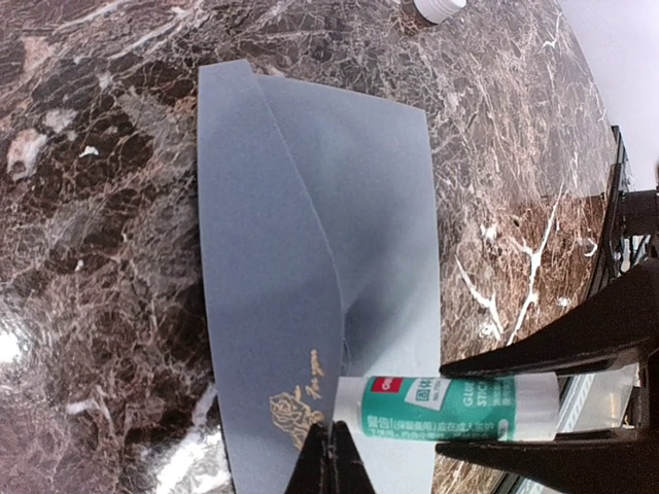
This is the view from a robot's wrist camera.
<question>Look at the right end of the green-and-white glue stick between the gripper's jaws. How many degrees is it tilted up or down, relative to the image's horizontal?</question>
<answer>1° up.</answer>
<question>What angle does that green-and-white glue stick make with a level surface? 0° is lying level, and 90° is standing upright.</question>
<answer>57°.</answer>
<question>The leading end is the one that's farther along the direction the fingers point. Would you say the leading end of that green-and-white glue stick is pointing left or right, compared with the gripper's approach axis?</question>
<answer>Left.</answer>
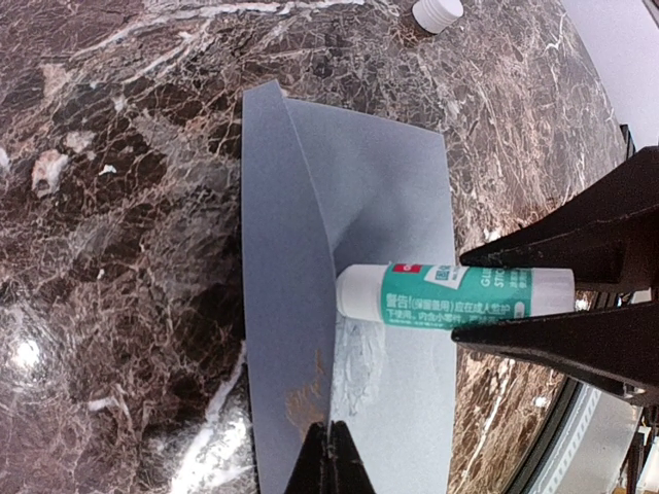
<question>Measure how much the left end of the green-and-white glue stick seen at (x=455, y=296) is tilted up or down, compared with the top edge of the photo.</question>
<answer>0°.</answer>
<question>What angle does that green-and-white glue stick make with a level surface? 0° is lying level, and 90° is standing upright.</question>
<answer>59°.</answer>
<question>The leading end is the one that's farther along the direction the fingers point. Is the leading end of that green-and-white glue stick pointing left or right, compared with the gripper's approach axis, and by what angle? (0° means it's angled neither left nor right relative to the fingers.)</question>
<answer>62° left.</answer>
